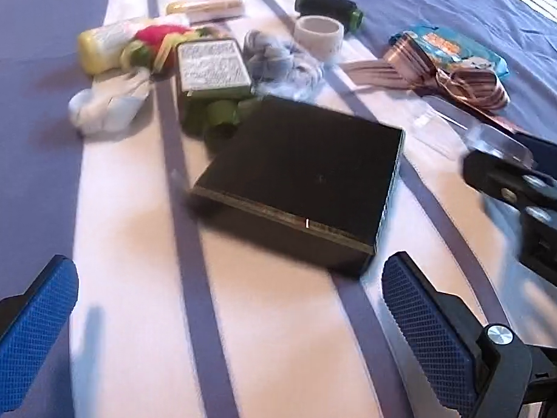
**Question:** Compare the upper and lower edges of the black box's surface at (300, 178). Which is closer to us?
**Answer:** The lower edge

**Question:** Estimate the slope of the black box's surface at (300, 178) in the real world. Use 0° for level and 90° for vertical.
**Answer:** 2 degrees

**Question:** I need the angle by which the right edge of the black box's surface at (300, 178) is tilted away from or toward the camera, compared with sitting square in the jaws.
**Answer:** 4 degrees toward the camera

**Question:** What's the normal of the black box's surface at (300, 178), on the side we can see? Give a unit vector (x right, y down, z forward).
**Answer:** (0.04, -0.61, -0.79)

